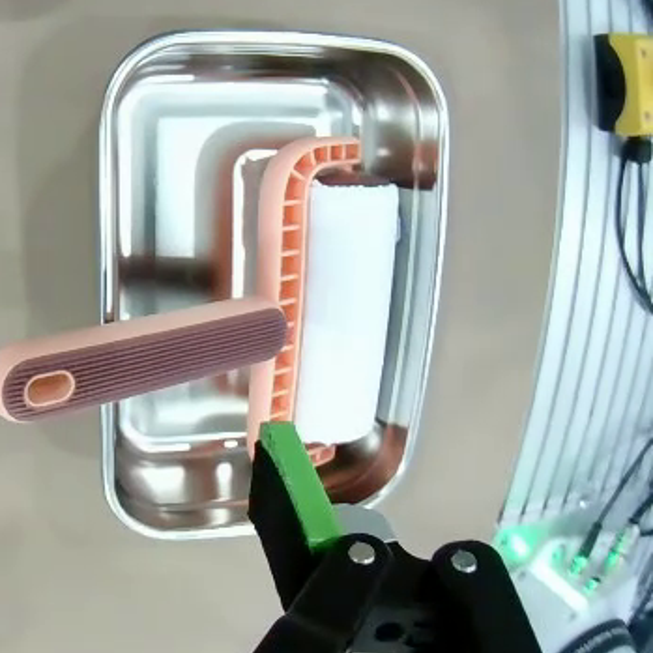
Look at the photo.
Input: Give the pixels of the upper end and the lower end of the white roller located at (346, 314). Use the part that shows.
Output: (352, 183) and (333, 445)
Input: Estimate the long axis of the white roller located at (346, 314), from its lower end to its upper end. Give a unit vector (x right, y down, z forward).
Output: [0.06, -0.95, -0.30]
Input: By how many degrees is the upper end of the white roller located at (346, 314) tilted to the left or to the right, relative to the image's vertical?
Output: To the right by 4°
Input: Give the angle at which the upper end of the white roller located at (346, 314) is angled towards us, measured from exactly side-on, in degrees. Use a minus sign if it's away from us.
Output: 17
